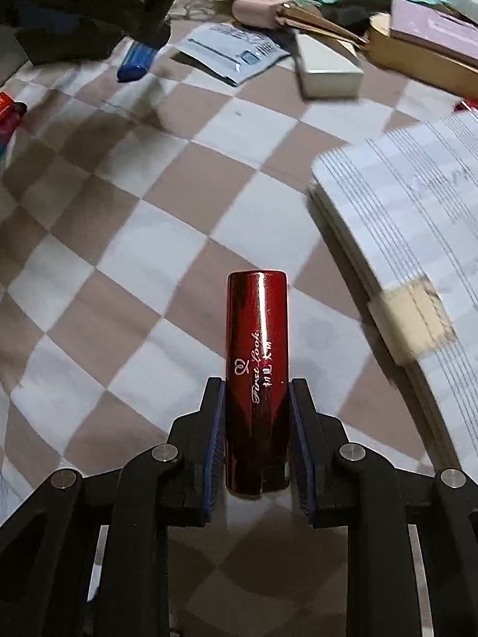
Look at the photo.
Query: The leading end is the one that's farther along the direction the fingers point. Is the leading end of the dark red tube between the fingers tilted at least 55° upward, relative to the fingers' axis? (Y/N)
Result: Y
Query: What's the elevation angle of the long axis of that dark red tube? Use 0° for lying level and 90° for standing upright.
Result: 5°.
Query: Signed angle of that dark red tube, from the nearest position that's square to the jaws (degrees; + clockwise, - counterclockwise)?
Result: -1
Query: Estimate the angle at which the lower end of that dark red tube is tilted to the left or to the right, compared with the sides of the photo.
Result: 0°.
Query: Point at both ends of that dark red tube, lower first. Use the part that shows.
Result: [258, 495] and [257, 270]
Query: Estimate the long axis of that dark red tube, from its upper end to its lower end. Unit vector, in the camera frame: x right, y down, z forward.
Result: (0.00, 0.99, -0.11)
